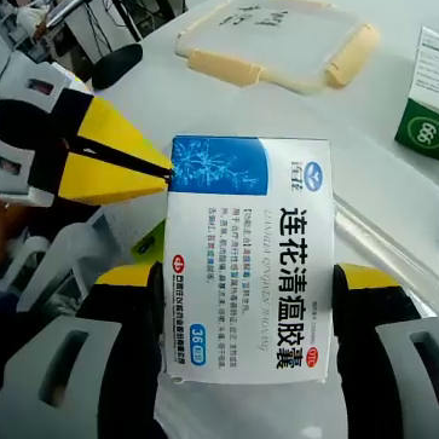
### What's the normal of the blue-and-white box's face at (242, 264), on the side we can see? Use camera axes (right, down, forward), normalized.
x=-0.08, y=-0.12, z=-0.99

